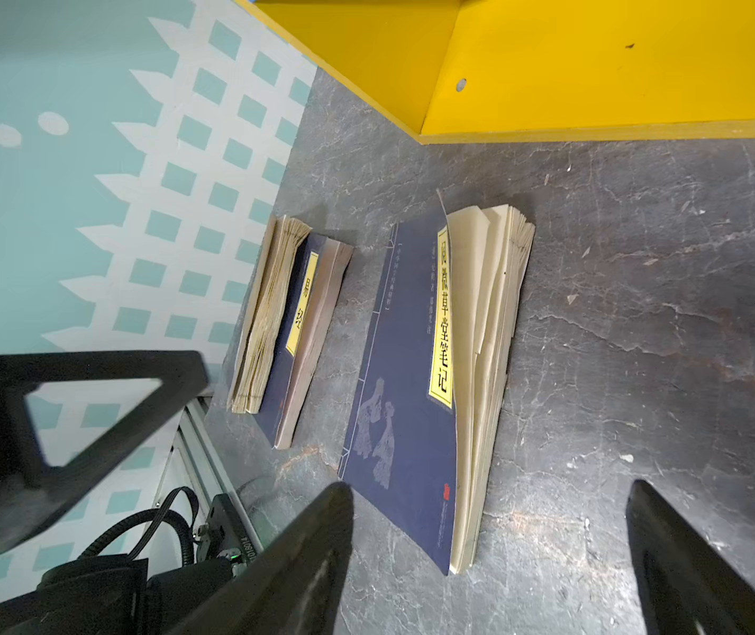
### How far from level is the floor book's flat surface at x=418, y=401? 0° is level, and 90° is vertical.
6°

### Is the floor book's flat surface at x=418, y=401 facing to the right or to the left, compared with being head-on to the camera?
to the left

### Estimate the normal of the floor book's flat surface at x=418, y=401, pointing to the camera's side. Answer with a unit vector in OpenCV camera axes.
(-0.84, -0.21, -0.49)

